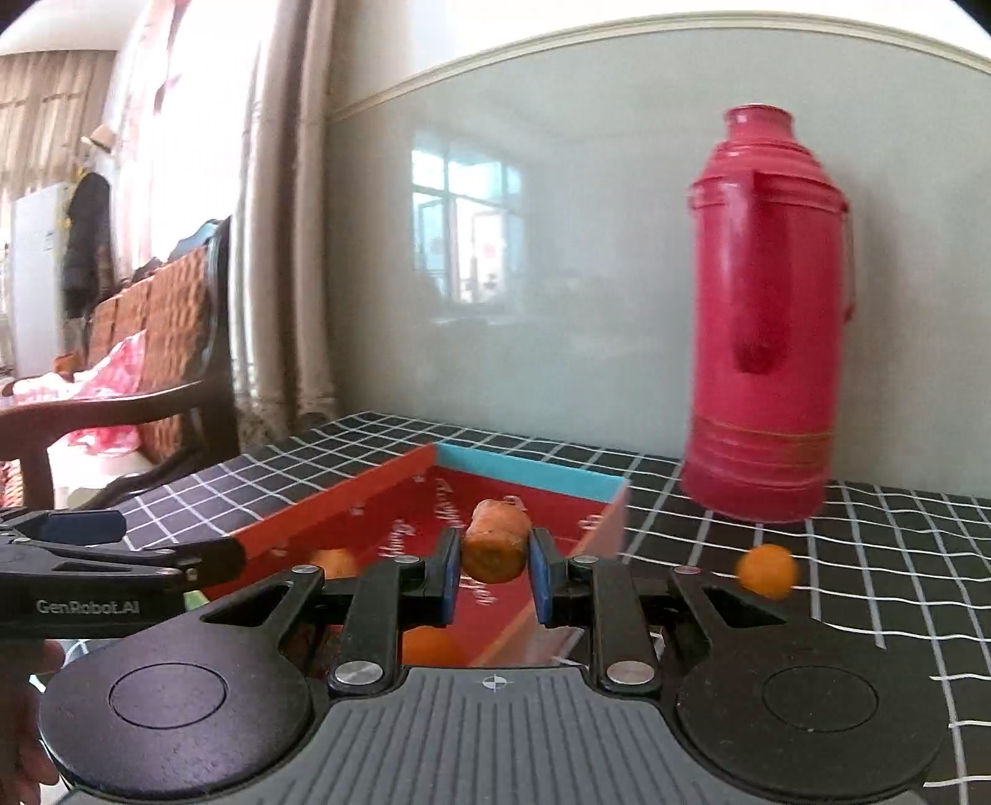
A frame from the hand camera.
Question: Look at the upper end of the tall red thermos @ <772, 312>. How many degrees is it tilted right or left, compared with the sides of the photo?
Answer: 0°

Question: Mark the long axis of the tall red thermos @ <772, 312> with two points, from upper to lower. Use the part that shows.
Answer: <754, 104> and <752, 522>

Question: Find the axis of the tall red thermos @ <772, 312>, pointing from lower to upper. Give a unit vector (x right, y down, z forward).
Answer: [-0.07, -0.96, -0.26]

